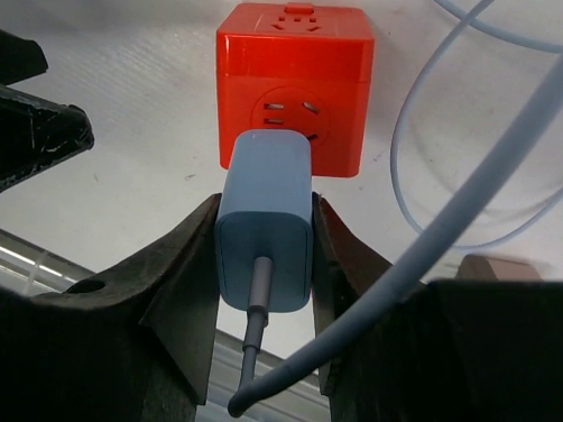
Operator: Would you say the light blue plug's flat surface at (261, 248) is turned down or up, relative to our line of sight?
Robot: down
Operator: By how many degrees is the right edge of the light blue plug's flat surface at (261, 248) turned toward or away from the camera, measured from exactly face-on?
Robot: toward by 5 degrees
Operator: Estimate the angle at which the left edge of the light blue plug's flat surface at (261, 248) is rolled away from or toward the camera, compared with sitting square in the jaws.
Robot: away by 1 degree
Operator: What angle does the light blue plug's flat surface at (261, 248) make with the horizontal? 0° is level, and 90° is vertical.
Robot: 2 degrees
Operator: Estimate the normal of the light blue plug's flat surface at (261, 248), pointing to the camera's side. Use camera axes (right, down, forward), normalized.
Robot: [-0.03, 0.60, -0.80]
